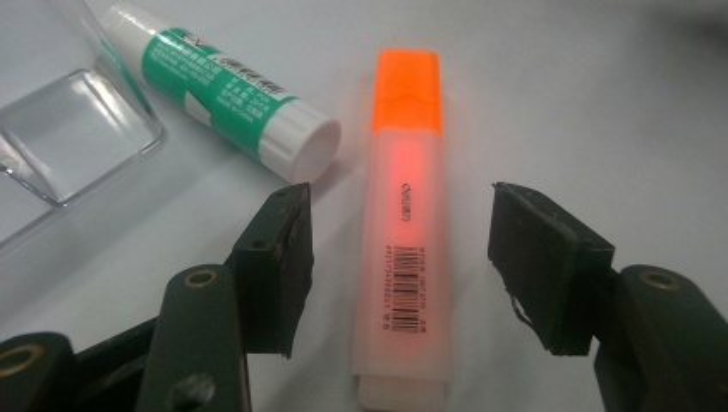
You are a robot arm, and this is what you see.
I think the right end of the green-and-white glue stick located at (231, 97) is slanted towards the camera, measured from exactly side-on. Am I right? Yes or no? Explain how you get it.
Ends: right (330, 164); left (103, 10)
Axis, left to right (right, down, forward): [0.79, 0.55, -0.25]
Result: yes
